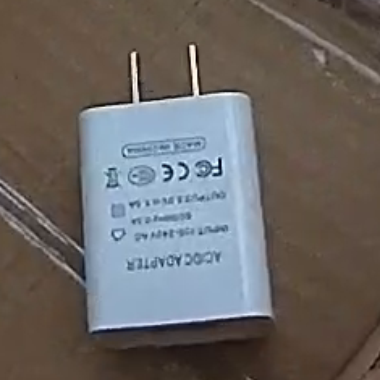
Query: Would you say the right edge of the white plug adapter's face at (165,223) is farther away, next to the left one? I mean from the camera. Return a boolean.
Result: false
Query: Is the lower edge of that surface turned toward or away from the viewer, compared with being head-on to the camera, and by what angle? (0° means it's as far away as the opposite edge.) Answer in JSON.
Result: {"direction": "toward", "degrees": 16}
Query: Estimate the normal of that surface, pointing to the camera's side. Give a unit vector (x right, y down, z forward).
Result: (-0.14, -0.31, -0.94)
